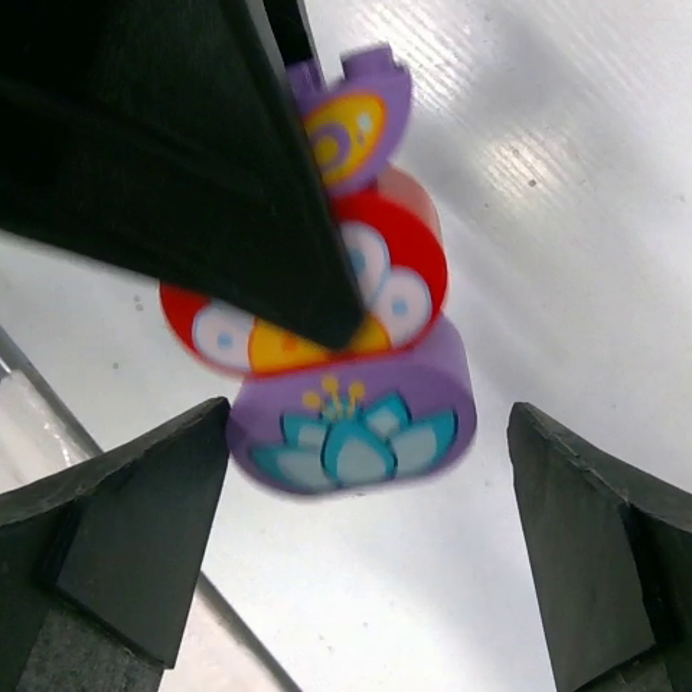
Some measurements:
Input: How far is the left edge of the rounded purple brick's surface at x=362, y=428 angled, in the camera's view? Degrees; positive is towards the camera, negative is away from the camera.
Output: -3
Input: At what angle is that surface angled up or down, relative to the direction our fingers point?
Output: up by 21°
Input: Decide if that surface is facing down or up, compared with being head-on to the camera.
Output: down
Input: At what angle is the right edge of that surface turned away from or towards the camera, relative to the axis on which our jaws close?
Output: away by 1°
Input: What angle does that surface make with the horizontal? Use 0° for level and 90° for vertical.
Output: 26°
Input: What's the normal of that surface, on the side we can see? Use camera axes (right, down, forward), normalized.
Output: [-0.06, 0.48, -0.87]
